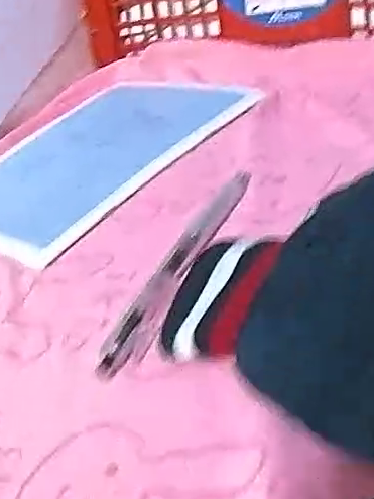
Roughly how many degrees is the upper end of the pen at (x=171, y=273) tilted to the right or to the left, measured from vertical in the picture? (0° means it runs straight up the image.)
right by 34°
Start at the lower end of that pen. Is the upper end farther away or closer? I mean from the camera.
farther away
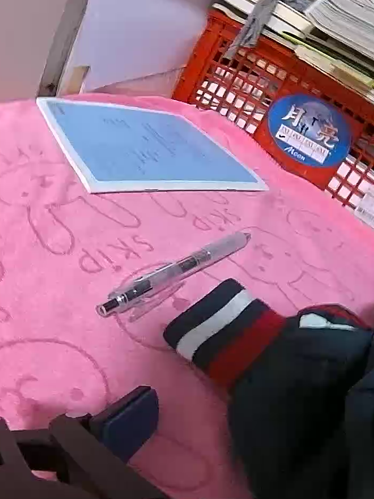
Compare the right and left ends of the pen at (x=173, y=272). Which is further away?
right
